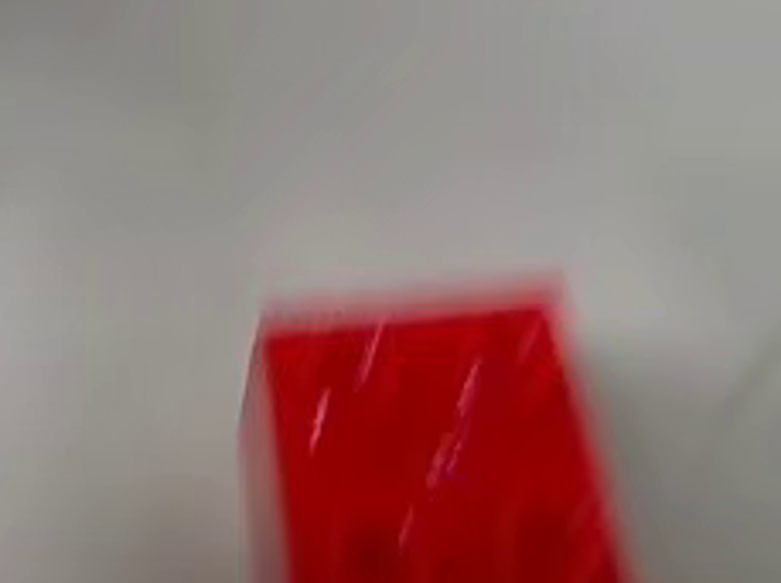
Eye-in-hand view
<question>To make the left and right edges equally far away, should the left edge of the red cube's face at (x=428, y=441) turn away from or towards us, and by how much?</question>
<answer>turn it away from us by 7°</answer>
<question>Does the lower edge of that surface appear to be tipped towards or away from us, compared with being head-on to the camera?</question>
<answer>towards us</answer>
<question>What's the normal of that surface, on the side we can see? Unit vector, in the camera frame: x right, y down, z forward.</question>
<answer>x=0.10, y=-0.38, z=-0.92</answer>
